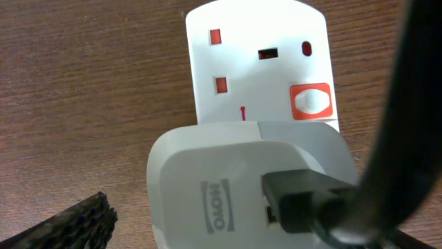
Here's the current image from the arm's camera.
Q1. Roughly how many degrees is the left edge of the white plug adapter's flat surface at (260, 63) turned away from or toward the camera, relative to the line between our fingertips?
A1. away by 1°

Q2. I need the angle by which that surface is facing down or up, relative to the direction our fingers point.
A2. up by 25°

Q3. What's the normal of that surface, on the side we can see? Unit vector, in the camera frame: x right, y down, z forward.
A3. x=-0.01, y=-0.01, z=-1.00

